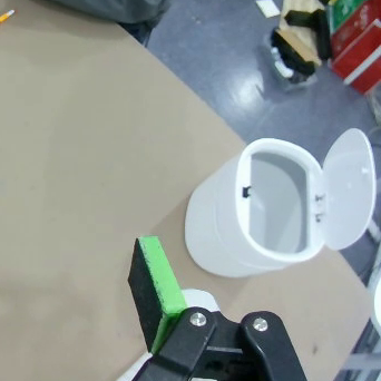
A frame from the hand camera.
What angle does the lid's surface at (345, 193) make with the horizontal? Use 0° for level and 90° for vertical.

77 degrees

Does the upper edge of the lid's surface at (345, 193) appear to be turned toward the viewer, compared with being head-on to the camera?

No

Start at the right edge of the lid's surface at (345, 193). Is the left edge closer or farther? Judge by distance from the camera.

Farther

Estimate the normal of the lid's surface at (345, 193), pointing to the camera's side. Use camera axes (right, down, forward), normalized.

(-0.98, -0.12, -0.15)

